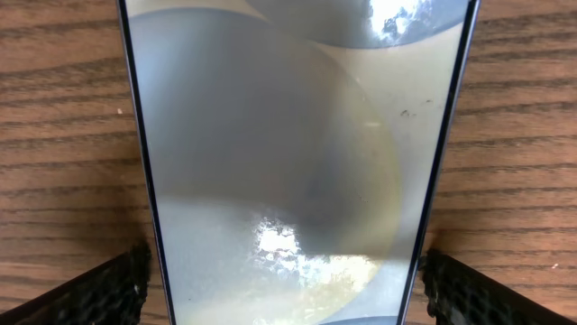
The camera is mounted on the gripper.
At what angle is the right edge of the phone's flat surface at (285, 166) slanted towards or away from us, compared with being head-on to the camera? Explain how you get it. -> Normal (right, down, forward): [-0.02, 0.38, -0.93]
Result: Towards by 2°
